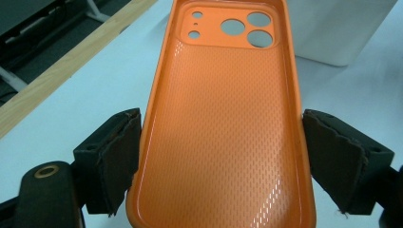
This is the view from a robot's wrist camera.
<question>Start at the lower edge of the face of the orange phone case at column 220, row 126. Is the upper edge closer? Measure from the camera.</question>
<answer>no</answer>
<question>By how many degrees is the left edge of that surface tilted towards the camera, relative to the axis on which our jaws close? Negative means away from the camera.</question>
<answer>-2</answer>
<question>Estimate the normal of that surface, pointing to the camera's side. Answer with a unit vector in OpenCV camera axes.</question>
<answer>[-0.03, -0.44, -0.90]</answer>
